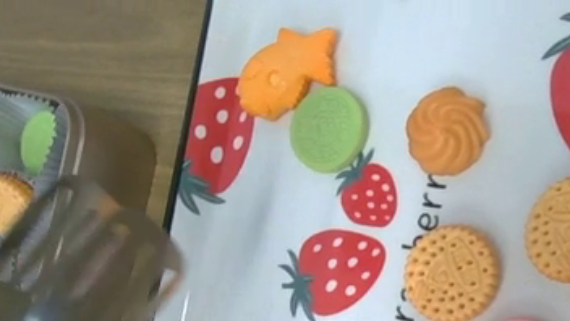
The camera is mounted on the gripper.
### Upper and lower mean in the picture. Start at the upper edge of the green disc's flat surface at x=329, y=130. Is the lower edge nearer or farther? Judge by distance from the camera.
nearer

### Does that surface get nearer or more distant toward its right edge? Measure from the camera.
nearer

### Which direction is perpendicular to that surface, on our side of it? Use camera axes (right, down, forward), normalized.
(-0.56, -0.21, -0.80)

